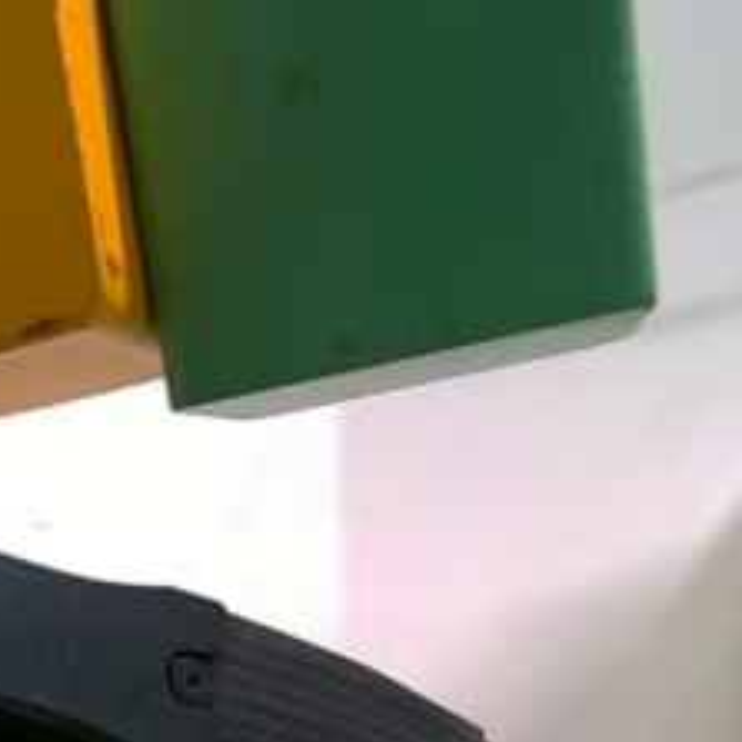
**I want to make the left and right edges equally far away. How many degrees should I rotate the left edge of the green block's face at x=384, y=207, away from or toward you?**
turn it toward me by 4°

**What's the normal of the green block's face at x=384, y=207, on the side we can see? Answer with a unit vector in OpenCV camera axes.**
x=-0.07, y=0.00, z=-1.00

